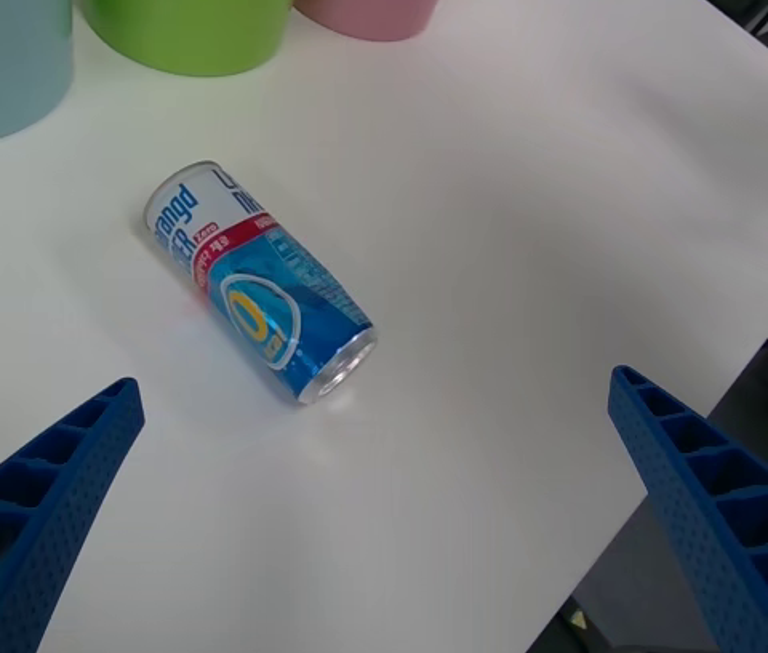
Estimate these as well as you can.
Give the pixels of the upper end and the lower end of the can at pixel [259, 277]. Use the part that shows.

[168, 179] and [349, 373]

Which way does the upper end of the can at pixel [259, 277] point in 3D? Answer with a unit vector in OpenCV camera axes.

(-0.70, -0.70, 0.13)

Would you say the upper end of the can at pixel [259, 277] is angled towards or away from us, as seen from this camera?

Away.

